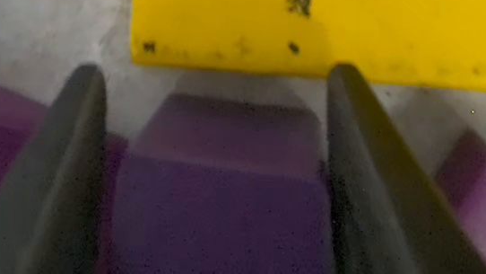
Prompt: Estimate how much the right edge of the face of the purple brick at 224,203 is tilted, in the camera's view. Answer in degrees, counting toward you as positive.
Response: 5

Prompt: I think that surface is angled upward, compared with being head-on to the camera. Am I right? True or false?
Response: false

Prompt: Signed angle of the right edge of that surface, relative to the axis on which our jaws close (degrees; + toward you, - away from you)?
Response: 5

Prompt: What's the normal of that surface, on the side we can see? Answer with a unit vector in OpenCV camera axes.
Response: [-0.06, 0.26, -0.96]

